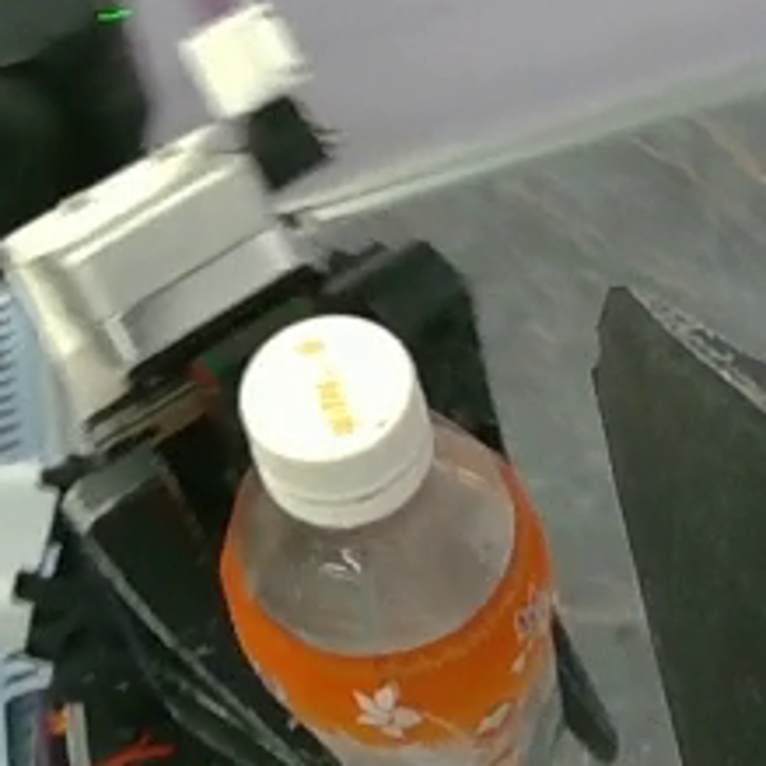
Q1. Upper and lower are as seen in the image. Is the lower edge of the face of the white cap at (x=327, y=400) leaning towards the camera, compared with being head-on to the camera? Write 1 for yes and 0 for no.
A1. 1

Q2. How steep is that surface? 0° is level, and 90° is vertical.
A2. 1°.

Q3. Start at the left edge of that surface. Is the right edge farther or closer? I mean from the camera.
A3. Closer.

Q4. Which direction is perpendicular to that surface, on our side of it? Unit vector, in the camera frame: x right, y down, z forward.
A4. x=-0.13, y=-0.54, z=-0.83

